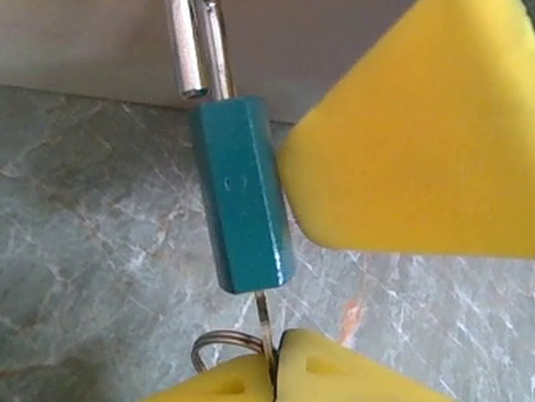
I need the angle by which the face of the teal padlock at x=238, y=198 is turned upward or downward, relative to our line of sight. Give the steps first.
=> Normal (right, down, forward): [-0.06, 0.02, -1.00]
Result: downward by 1°
